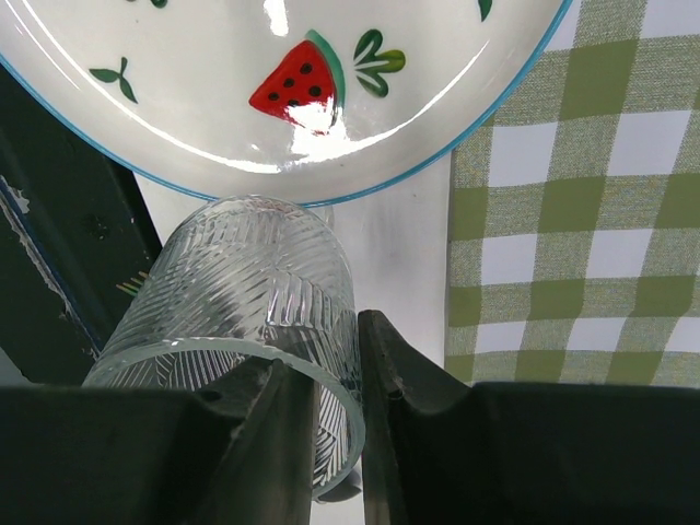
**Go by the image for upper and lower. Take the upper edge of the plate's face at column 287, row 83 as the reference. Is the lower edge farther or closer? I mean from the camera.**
farther

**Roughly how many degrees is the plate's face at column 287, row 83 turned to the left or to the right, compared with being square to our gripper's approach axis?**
6° to the left

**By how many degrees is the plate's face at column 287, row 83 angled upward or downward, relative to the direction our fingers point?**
19° upward

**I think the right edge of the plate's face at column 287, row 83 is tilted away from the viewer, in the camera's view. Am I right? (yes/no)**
no

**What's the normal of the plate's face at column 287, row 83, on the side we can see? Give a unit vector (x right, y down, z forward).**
(-0.09, 0.51, -0.85)

